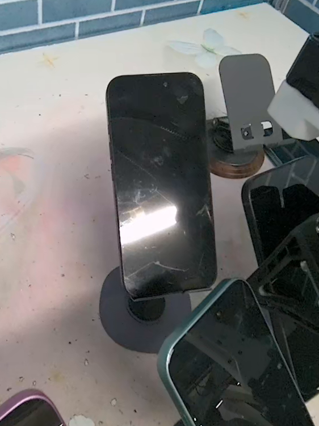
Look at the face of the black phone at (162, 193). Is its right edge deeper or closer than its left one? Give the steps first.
Normal (right, down, forward): [0.24, -0.04, -0.97]
Result: deeper
